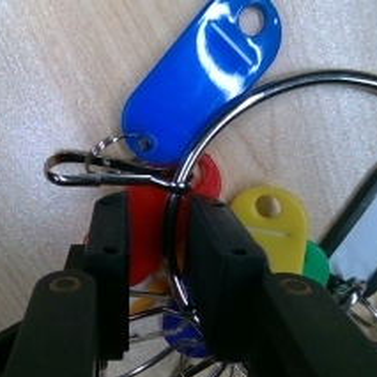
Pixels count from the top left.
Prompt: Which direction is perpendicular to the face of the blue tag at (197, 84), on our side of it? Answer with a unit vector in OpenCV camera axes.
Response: x=0.15, y=0.18, z=-0.97

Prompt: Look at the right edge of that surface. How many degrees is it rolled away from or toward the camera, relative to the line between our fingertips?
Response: 0 deg.

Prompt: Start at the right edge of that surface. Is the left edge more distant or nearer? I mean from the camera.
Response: Nearer.

